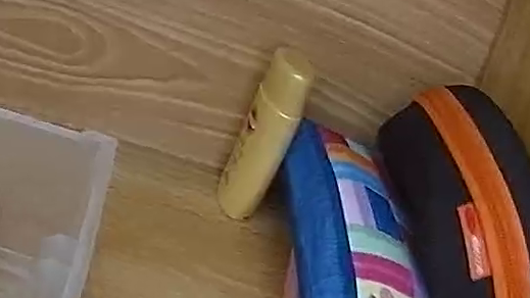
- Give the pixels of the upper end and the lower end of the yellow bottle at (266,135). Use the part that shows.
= (301,53) and (227,215)
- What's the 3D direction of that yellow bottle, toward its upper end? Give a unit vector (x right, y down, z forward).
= (0.41, -0.79, -0.45)
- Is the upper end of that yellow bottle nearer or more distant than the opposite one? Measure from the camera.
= Nearer.
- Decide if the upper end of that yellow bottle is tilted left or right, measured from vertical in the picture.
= Right.
